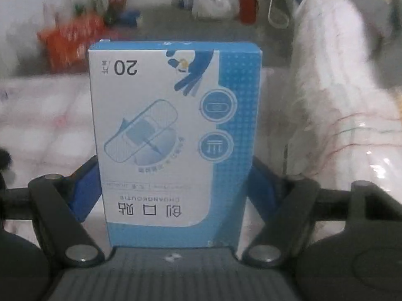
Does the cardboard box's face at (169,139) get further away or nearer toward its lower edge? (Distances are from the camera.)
Further away
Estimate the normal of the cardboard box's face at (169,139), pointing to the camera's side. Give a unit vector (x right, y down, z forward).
(0.07, 0.47, -0.88)
